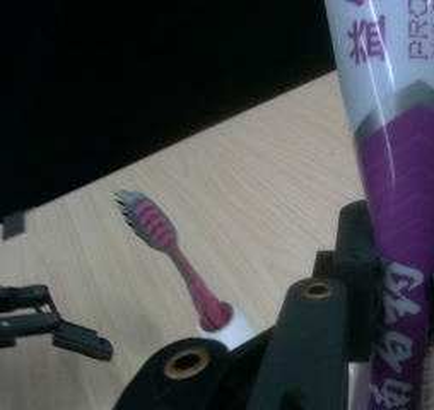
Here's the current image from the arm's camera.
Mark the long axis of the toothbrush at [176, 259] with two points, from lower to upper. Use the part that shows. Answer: [224, 326] and [126, 187]
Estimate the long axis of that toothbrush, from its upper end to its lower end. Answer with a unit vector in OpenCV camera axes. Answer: [0.33, 0.71, 0.62]
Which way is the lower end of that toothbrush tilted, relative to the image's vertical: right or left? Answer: Right
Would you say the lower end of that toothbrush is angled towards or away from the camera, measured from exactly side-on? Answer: Away from the camera
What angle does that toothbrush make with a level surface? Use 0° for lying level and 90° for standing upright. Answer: 89°
